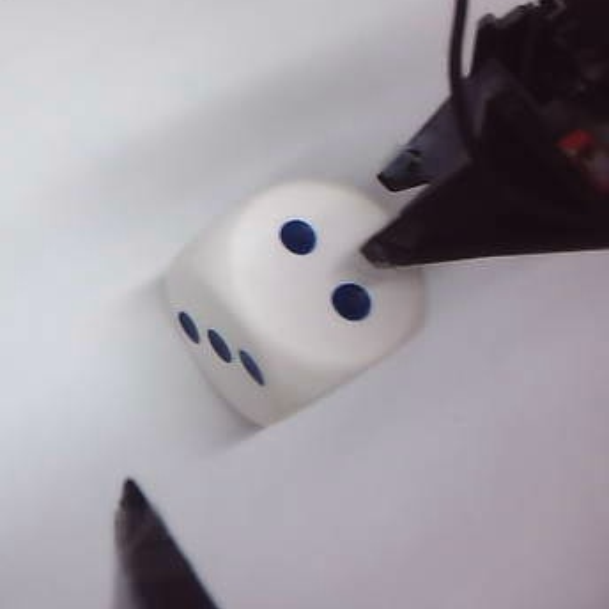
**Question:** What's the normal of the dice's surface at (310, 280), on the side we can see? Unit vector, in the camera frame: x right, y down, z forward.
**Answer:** x=0.32, y=-0.30, z=-0.90

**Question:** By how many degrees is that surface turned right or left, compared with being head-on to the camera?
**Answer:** right by 20 degrees

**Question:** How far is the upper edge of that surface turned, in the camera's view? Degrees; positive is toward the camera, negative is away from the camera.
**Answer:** -20

